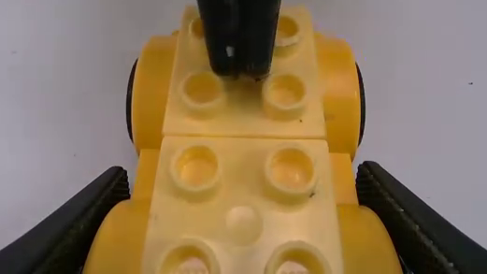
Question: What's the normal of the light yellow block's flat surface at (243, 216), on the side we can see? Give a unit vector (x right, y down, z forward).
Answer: [0.01, -0.42, -0.91]

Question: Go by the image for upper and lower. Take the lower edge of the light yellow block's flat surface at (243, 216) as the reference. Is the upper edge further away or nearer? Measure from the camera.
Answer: Further away

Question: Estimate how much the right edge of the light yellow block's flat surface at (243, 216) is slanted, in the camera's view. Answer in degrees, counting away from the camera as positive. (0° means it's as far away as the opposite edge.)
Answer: 1

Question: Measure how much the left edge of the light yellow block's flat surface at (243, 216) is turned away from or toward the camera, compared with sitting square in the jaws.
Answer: Toward by 1°

